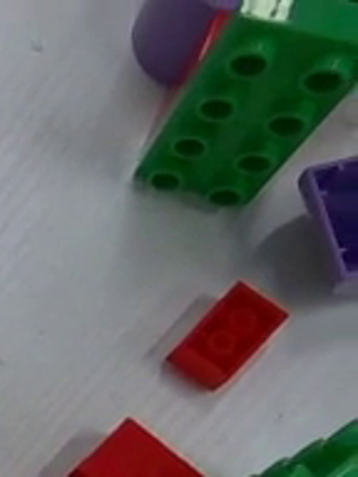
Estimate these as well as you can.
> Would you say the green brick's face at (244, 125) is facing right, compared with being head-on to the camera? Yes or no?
no
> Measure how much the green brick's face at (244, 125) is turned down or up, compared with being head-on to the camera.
50° down
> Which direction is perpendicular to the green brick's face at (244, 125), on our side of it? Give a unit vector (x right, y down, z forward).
(-0.25, 0.79, -0.55)
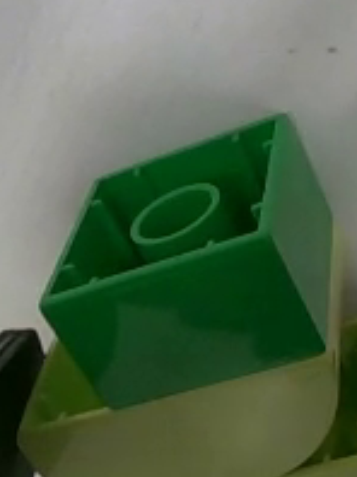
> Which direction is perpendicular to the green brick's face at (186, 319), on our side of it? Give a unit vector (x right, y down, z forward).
(-0.19, 0.50, -0.85)
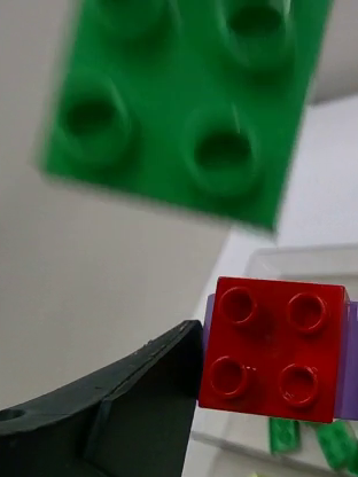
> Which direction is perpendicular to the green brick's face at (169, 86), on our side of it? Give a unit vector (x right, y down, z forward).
(-0.20, -0.02, -0.98)
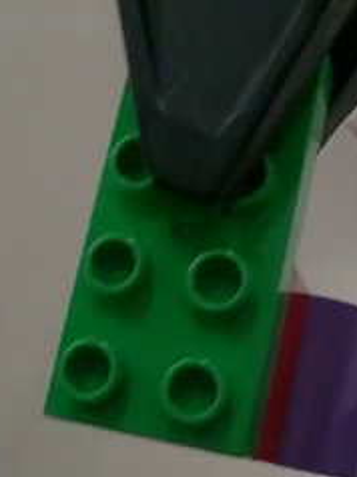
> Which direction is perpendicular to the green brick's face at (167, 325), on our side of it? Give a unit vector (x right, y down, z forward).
(-0.16, -0.24, -0.96)
